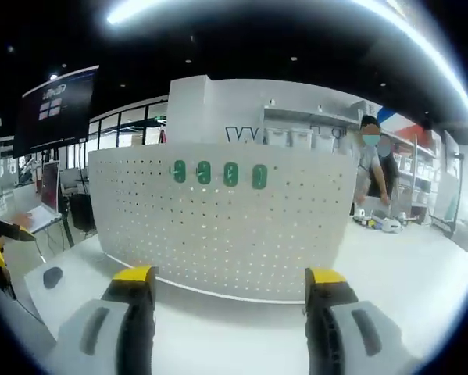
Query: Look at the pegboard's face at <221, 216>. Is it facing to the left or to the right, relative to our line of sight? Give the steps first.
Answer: Normal (right, down, forward): [-0.17, 0.18, -0.97]
Result: To the left
